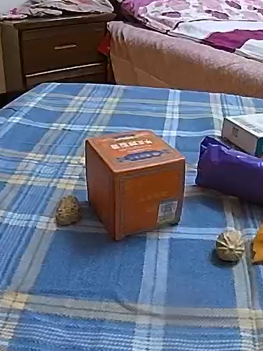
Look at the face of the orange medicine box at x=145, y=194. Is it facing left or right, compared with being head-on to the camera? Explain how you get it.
Normal (right, down, forward): [0.39, 0.42, -0.82]
Result: Right
